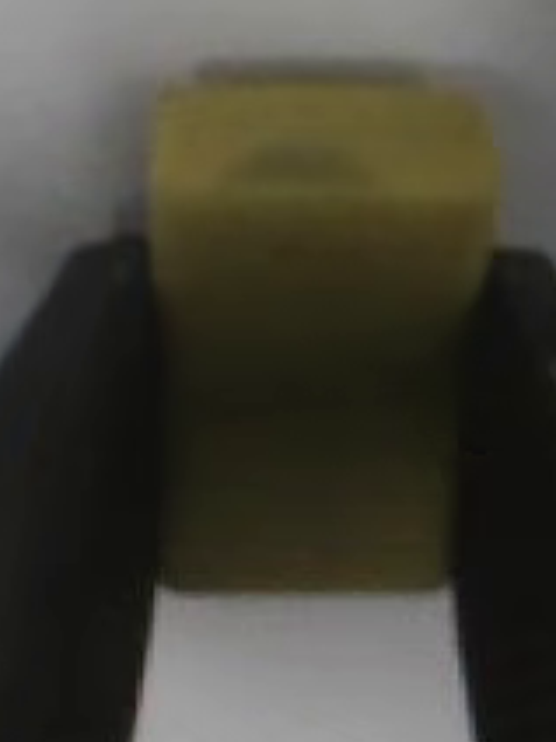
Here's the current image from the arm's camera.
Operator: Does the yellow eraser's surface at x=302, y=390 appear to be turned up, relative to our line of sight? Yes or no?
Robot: No
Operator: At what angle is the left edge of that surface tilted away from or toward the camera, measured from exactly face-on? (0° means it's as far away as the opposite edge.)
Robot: 0°
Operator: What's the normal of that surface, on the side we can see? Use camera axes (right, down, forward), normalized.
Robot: x=-0.01, y=0.58, z=-0.82
